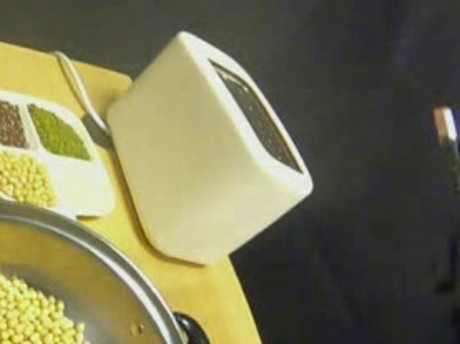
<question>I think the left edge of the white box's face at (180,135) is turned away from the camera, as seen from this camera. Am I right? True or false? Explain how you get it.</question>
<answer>Normal (right, down, forward): x=-0.59, y=-0.13, z=-0.80
Result: true</answer>
